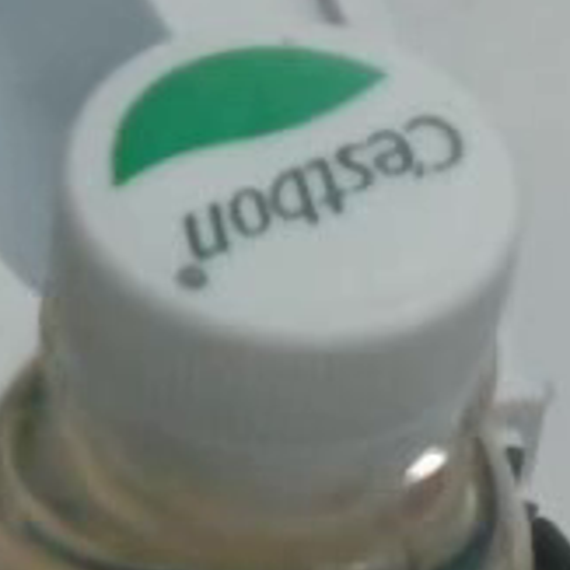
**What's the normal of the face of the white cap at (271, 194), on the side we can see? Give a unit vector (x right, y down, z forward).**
x=0.06, y=-0.68, z=-0.73

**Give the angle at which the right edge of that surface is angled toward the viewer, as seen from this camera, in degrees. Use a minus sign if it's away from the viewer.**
-4

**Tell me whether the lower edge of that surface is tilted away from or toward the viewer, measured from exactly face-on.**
toward

